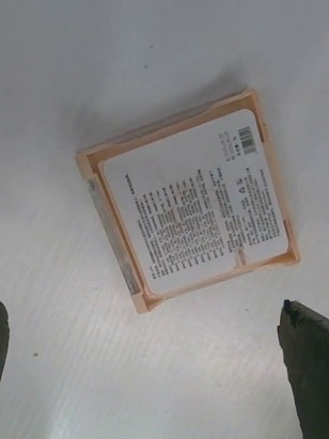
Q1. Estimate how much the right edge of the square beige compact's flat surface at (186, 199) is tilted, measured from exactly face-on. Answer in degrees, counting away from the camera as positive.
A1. 6

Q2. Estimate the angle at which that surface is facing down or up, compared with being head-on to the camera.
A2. down by 12°

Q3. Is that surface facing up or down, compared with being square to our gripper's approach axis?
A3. up

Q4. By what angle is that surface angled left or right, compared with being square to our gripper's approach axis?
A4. right by 1°

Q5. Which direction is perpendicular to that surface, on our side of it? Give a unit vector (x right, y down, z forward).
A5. (0.05, 0.25, -0.97)

